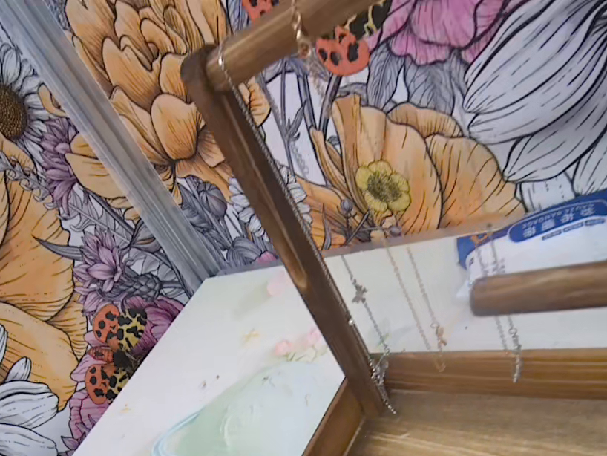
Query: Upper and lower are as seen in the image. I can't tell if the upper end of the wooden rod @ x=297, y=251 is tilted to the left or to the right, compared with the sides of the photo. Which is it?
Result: left
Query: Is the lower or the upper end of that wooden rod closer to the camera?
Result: upper
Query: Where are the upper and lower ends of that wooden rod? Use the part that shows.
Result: x=194, y=52 and x=381, y=413
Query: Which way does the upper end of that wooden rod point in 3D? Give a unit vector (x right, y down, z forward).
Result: x=-0.47, y=-0.81, z=-0.35
